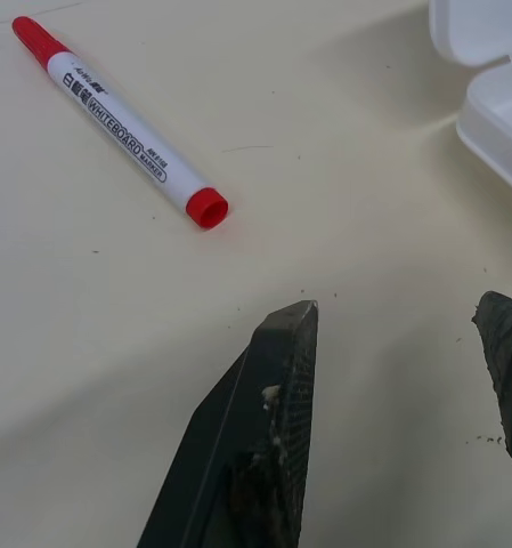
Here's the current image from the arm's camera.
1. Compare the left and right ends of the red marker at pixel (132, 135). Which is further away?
left
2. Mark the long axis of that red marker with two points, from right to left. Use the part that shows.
(219, 222) and (16, 19)
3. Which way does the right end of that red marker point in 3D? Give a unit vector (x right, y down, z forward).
(0.62, 0.65, -0.44)
